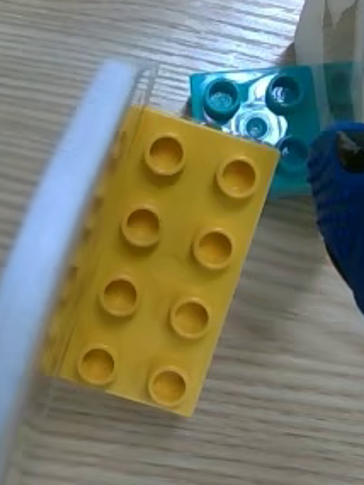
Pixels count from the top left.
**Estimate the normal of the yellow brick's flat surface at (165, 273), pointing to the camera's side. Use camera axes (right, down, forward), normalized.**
x=0.06, y=0.24, z=-0.97

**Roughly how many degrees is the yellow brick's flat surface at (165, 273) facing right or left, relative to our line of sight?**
right by 2 degrees

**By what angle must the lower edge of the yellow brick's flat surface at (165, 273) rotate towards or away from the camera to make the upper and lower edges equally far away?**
turn it towards the camera by 17 degrees

